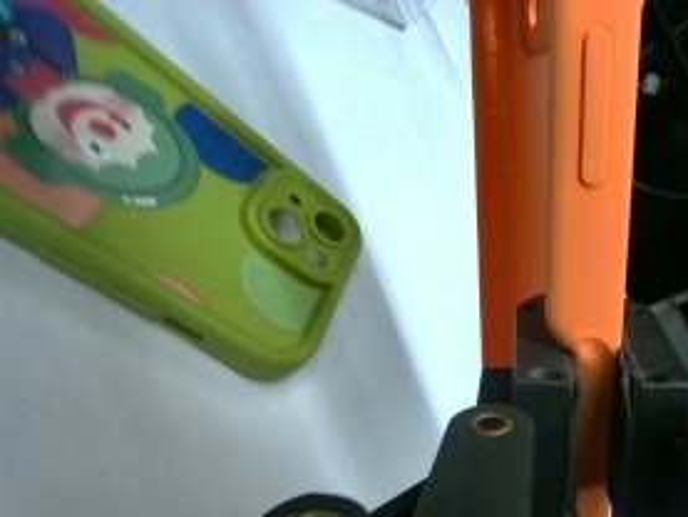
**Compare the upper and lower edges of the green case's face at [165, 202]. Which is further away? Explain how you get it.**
Normal (right, down, forward): [0.60, -0.44, -0.67]
Result: The upper edge.

